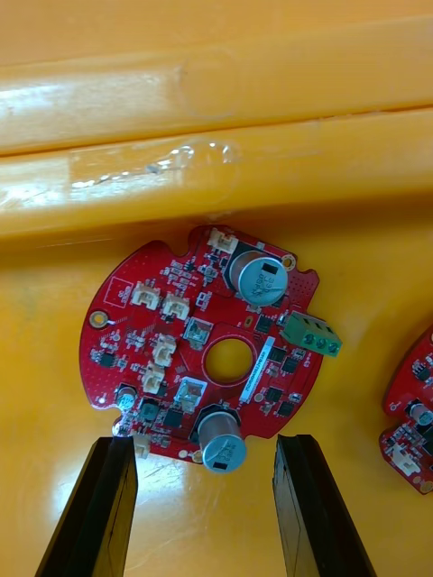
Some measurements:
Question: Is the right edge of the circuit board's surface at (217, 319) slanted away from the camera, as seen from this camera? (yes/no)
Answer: yes

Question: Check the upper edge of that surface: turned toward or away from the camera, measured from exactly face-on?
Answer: toward

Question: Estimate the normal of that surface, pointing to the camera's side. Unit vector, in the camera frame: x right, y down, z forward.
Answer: (0.20, 0.26, -0.95)

